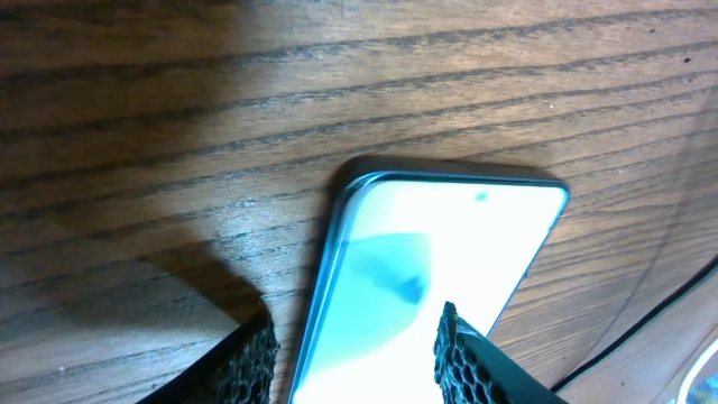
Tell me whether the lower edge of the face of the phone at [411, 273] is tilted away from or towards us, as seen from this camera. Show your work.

Normal (right, down, forward): [0.38, 0.52, -0.77]
Result: Away

